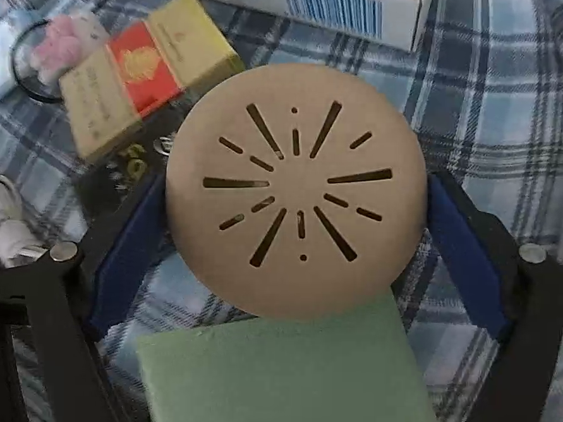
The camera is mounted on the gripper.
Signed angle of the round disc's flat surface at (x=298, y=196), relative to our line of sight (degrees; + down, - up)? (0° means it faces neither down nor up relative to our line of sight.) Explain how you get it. Normal (right, down, forward): (-0.05, -0.08, -1.00)
Result: -7
